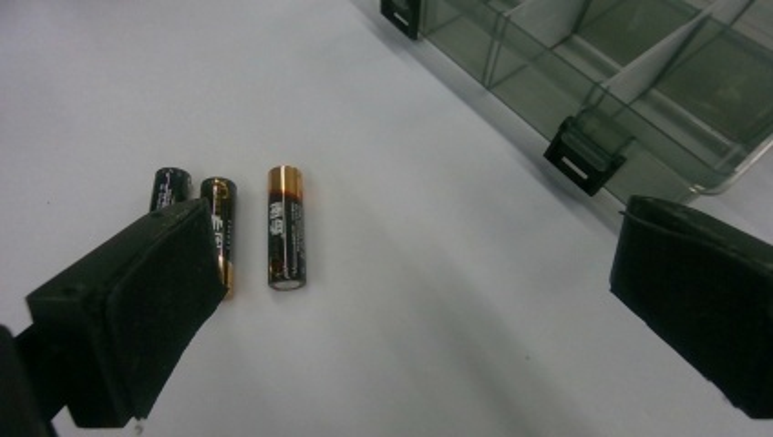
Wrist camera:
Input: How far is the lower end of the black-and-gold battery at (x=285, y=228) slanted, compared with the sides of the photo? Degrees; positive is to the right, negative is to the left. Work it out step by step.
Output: Ends: lower (x=287, y=290); upper (x=283, y=166)
Result: 2
